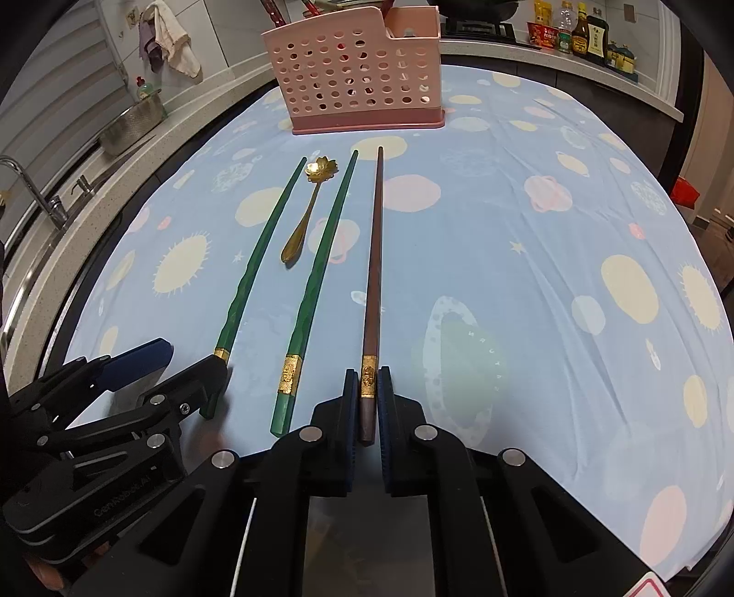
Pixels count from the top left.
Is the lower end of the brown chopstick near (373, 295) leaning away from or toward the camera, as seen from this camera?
Toward the camera.
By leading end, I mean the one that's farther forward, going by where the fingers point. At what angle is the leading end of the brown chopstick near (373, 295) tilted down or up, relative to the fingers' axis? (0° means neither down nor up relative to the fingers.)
Up by 44 degrees.
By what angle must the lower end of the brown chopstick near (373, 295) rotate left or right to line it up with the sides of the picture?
Turn it right by 3 degrees.
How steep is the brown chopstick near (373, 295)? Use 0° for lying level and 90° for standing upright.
0 degrees.
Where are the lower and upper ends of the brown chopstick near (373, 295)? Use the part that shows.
(365, 444) and (380, 146)
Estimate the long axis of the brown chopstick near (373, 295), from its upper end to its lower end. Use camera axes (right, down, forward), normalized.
(-0.06, 0.83, -0.55)
